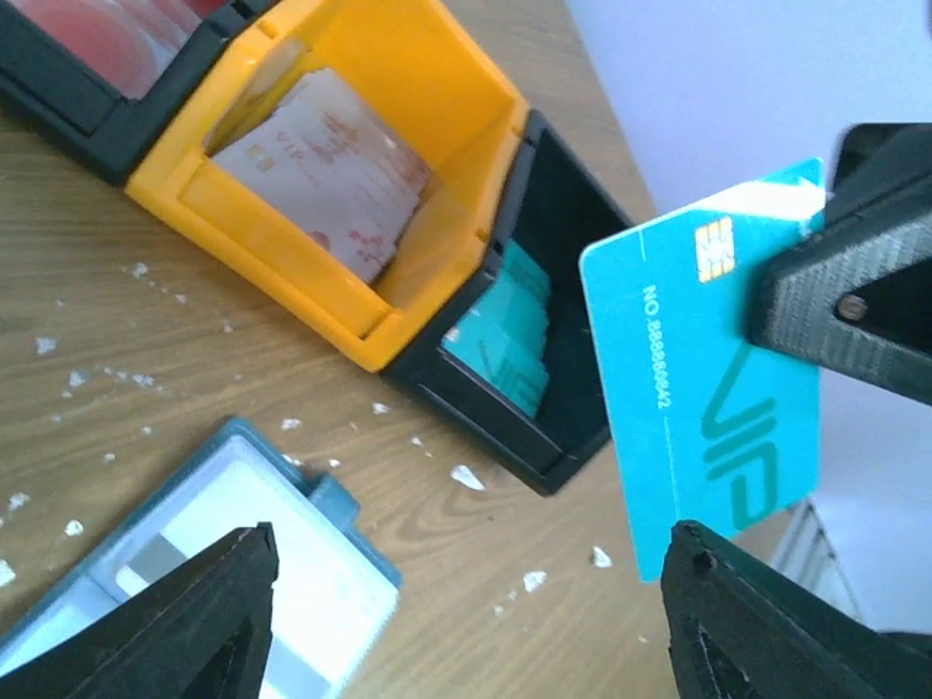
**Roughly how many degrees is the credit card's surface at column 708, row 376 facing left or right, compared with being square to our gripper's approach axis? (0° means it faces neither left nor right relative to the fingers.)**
17° right

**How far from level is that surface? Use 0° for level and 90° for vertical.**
46°

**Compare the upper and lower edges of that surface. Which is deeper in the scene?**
Lower

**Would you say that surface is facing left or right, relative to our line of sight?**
Right

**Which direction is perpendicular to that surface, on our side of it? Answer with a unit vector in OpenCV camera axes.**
x=0.29, y=0.32, z=-0.90

